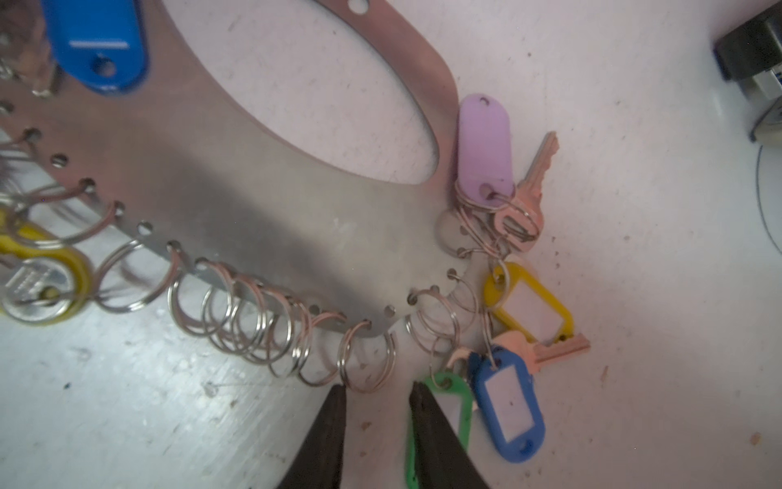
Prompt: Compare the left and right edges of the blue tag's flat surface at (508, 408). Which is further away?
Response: the right edge

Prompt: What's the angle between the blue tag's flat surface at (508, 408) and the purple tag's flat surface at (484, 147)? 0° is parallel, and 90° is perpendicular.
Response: 5 degrees

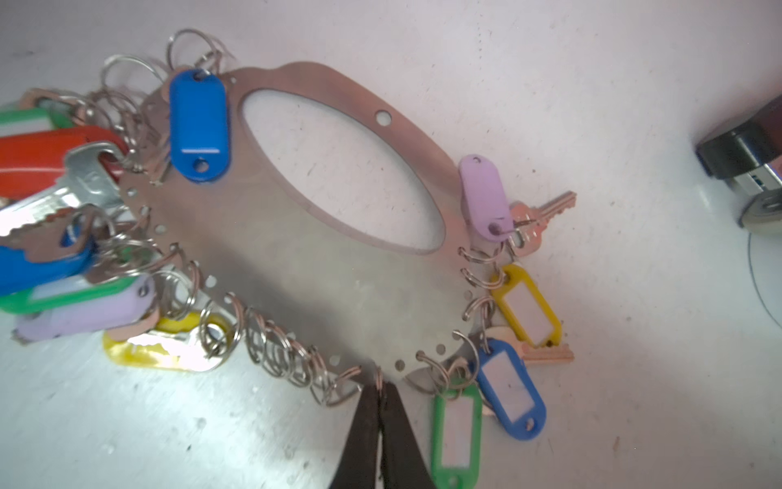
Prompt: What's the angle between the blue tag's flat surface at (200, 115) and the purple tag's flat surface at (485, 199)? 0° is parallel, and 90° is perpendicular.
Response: 9 degrees

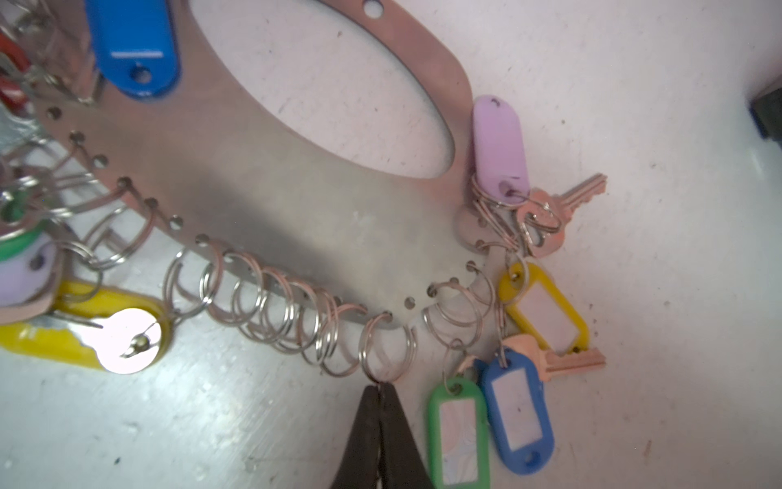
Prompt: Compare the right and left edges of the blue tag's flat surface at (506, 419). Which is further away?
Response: the right edge

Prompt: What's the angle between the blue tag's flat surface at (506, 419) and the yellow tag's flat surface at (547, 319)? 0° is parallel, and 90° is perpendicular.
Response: 6 degrees

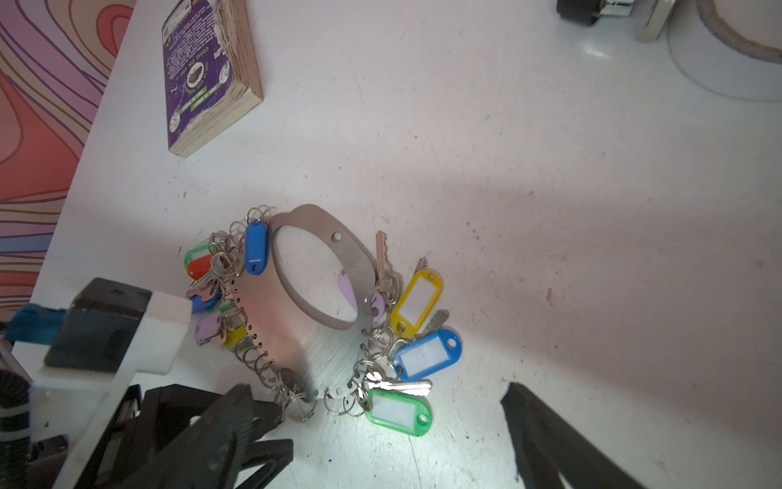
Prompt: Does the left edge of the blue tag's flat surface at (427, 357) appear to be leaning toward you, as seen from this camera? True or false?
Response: false

